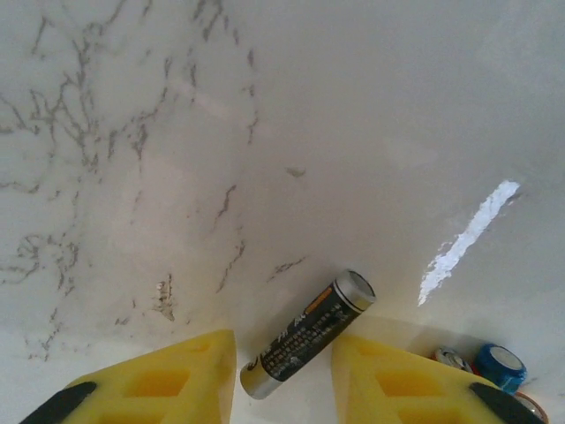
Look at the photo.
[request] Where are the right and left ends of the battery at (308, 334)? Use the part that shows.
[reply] (364, 278) and (247, 393)
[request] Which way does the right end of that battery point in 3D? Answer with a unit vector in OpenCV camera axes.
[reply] [0.60, -0.73, -0.32]
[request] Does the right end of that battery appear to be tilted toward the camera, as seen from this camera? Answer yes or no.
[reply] Yes.
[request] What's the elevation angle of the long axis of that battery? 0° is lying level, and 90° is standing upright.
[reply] 2°.
